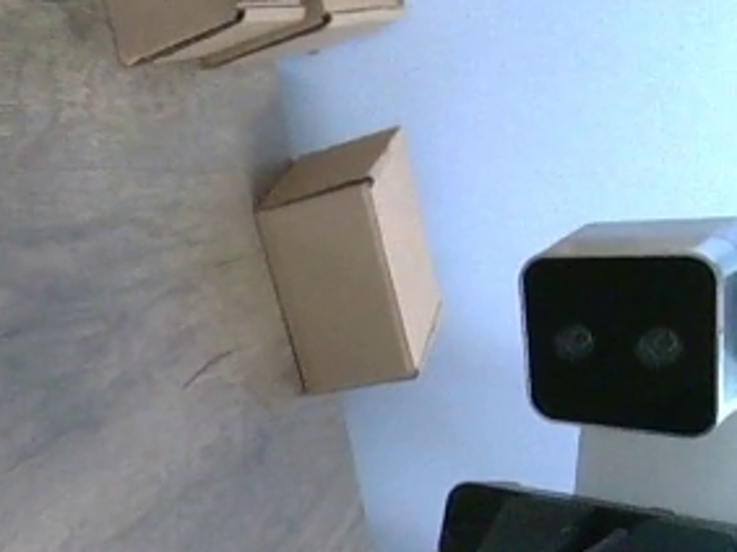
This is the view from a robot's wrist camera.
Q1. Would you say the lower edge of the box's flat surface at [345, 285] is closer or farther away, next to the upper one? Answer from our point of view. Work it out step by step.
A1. Normal (right, down, forward): x=-0.19, y=0.34, z=-0.92
Result: farther away

